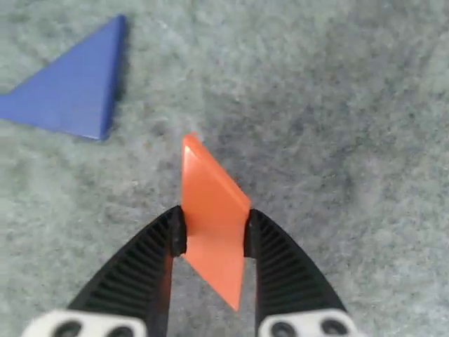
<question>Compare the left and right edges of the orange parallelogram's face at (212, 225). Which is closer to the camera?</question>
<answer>The right edge</answer>
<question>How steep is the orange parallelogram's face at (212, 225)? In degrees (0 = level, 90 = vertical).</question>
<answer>20 deg</answer>
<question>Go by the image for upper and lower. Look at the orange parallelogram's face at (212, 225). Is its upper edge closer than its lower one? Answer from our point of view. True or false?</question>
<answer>True</answer>
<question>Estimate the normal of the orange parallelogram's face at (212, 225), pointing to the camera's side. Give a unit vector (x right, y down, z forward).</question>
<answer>[-0.22, 0.49, -0.85]</answer>
